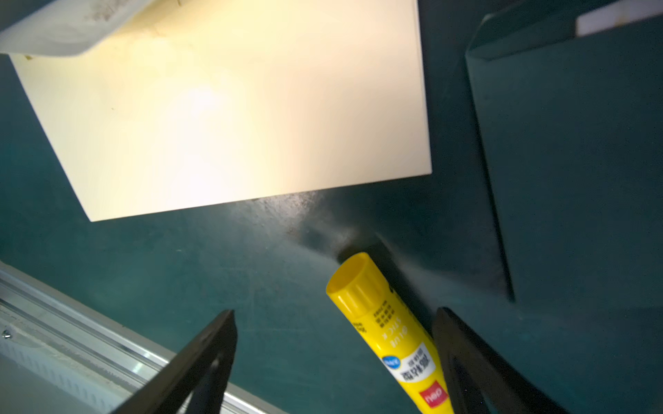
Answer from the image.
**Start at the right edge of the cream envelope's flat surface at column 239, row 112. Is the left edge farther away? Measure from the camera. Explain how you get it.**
Normal (right, down, forward): (-0.22, 0.38, -0.90)
Result: Yep.

